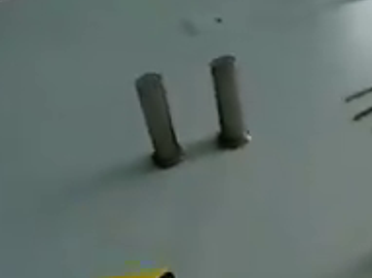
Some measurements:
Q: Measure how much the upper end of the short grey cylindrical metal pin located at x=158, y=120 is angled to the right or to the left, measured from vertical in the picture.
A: To the left by 14 degrees
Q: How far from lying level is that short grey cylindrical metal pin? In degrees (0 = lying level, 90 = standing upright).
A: 89 degrees
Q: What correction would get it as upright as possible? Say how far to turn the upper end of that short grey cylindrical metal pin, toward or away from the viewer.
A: Turn it toward the viewer by 1 degree
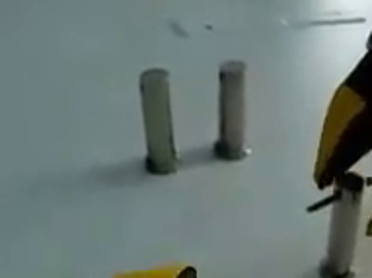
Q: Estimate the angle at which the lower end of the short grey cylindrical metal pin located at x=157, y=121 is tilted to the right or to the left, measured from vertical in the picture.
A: To the right by 5 degrees
